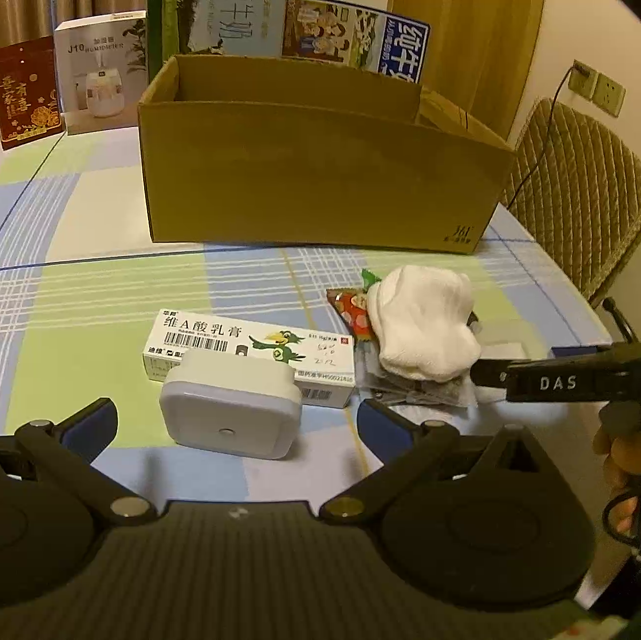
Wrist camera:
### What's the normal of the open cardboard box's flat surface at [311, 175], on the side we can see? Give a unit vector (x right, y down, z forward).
x=0.19, y=0.79, z=-0.59

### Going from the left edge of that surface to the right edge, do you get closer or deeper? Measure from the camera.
Deeper

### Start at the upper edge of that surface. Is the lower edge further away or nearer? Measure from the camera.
Further away

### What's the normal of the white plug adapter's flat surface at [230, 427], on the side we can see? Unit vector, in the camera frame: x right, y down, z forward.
x=0.01, y=0.73, z=-0.69

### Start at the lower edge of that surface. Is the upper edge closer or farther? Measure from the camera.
Closer

